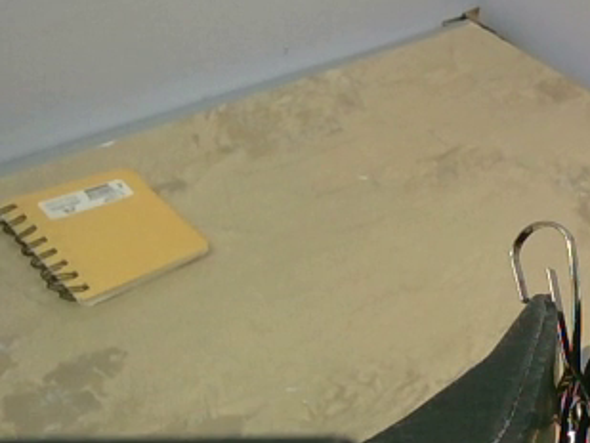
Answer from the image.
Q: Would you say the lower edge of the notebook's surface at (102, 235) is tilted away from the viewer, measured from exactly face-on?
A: No
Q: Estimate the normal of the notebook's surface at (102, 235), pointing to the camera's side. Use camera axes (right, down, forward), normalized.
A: (0.03, -0.74, -0.67)
